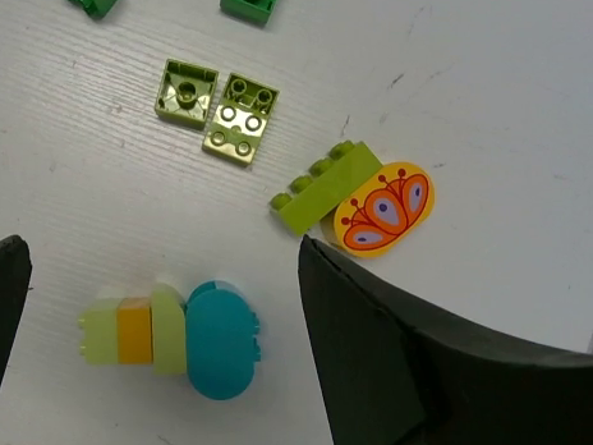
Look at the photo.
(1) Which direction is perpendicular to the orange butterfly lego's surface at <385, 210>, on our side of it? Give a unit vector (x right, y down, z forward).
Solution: (0.20, 0.05, -0.98)
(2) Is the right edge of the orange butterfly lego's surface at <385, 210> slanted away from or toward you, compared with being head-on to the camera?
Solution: away from me
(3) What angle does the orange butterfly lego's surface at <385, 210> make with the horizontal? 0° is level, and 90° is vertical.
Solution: 0°
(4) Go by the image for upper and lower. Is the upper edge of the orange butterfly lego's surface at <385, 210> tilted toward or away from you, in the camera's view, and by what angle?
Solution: 2° toward me
